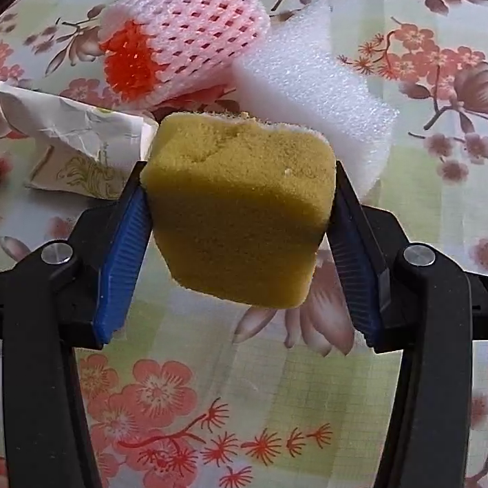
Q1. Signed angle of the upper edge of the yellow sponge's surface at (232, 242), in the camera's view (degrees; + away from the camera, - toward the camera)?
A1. -58

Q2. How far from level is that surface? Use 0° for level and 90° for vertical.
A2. 81°.

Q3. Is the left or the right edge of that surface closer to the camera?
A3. Right.

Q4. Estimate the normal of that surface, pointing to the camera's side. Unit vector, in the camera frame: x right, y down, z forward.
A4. (-0.23, 0.82, -0.52)

